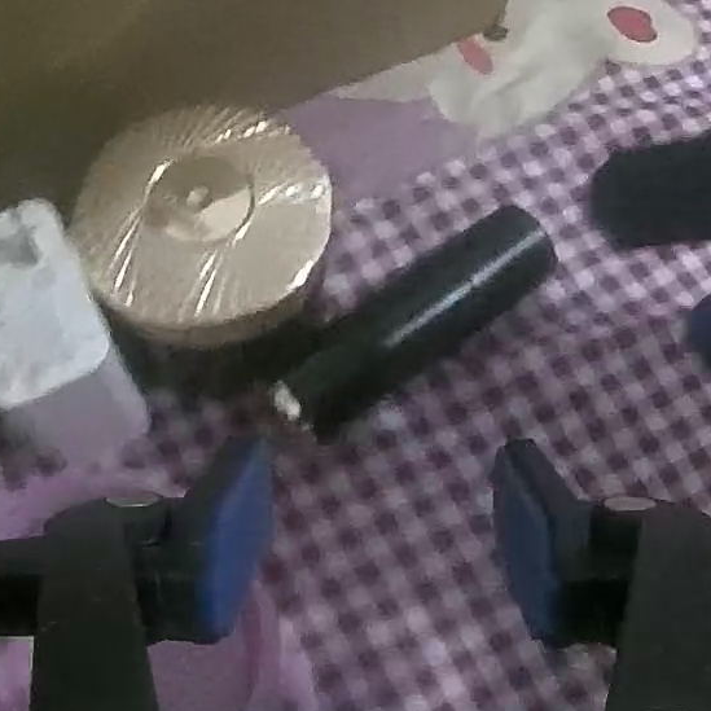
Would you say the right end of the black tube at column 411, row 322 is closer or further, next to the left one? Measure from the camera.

Further

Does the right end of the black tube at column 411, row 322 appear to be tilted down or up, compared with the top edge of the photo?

Up

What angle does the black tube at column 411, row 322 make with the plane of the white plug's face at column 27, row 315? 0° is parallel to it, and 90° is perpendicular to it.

2°

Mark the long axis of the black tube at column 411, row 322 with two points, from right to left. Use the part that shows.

column 541, row 225 and column 280, row 417

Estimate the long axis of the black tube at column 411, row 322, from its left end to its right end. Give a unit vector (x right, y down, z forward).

(0.78, -0.57, 0.28)

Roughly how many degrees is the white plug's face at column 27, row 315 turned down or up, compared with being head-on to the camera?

25° up

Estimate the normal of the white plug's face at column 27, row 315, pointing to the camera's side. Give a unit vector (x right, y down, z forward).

(0.02, -0.36, -0.93)

